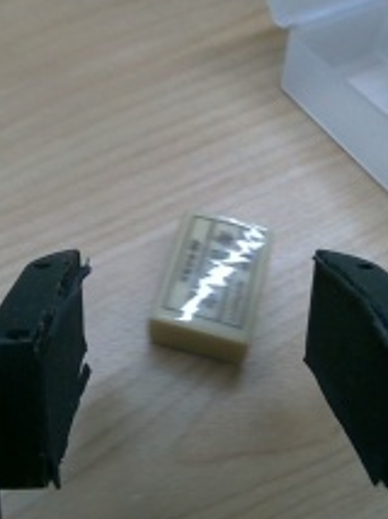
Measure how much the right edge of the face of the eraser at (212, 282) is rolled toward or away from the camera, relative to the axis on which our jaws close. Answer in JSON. {"direction": "none", "degrees": 0}
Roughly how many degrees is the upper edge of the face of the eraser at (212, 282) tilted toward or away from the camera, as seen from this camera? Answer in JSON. {"direction": "away", "degrees": 32}
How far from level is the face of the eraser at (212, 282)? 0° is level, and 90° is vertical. 1 degree
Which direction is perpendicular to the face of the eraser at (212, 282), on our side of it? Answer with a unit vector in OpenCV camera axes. [0.08, -0.56, -0.82]
